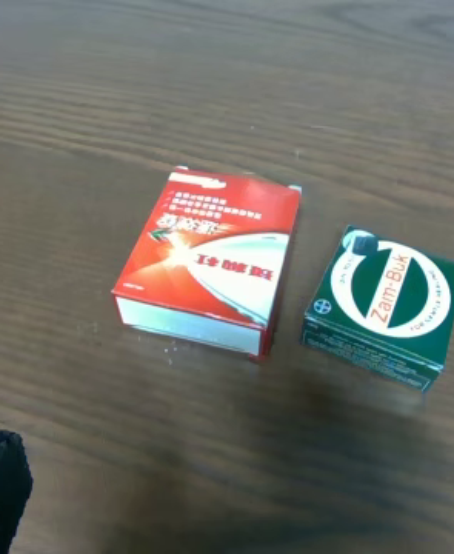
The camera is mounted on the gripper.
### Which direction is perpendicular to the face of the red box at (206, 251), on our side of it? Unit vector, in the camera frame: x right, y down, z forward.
[0.00, -0.58, -0.81]

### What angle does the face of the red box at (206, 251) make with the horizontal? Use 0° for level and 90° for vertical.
2°

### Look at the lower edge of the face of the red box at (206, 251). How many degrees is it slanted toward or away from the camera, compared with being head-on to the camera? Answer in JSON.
{"direction": "toward", "degrees": 39}

